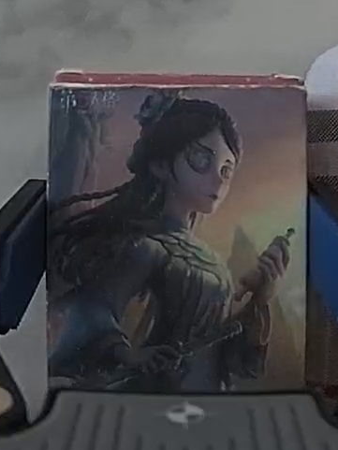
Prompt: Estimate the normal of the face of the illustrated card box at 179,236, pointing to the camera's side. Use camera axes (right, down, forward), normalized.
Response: [-0.01, 0.06, -1.00]

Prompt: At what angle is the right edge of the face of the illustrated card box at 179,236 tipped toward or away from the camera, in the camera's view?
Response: 0°

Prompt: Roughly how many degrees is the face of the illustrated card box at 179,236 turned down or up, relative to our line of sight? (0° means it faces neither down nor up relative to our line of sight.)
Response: Down by 5°

